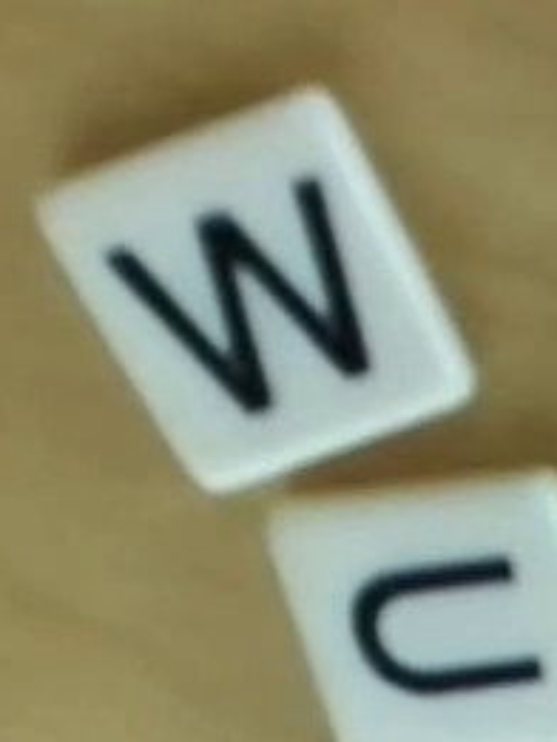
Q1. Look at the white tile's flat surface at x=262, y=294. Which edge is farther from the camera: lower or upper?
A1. the lower edge

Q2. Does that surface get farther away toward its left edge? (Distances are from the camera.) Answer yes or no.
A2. yes

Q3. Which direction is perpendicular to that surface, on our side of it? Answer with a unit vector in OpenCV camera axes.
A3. (-0.26, 0.24, -0.93)

